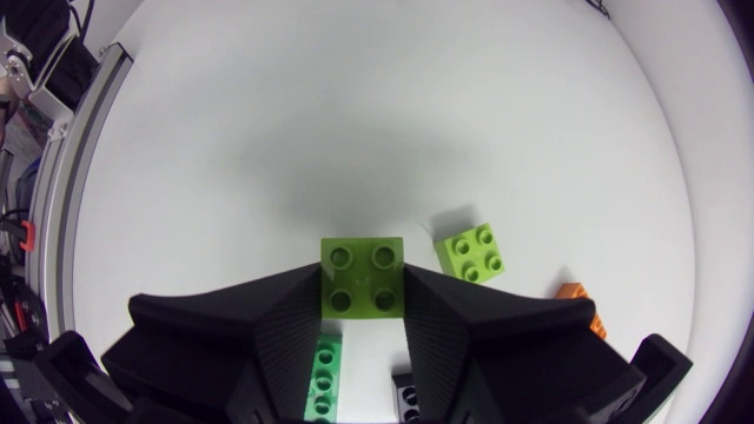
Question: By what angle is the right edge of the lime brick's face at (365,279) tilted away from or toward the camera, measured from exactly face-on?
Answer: Away from the camera by 1°

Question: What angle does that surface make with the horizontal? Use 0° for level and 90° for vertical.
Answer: 3°

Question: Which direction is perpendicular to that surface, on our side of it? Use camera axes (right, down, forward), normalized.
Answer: x=0.05, y=-0.25, z=-0.97

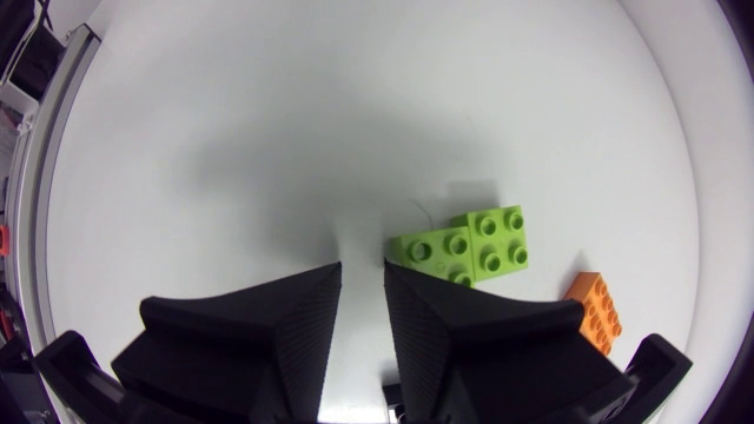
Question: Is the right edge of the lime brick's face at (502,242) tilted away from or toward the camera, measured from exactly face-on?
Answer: Away from the camera

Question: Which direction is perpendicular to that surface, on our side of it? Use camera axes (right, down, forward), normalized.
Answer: x=0.11, y=-0.11, z=-0.99

